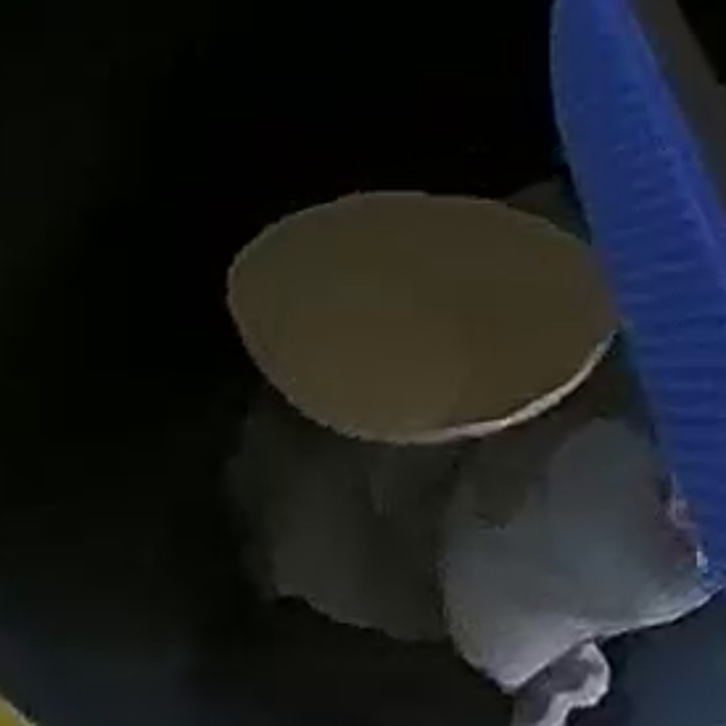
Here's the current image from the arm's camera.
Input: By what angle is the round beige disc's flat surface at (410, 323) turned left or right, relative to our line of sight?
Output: right by 16°
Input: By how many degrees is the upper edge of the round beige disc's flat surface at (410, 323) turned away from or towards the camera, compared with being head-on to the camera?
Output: away by 3°
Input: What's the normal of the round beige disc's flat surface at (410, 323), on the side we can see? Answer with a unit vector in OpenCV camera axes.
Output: x=0.24, y=-0.03, z=-0.97
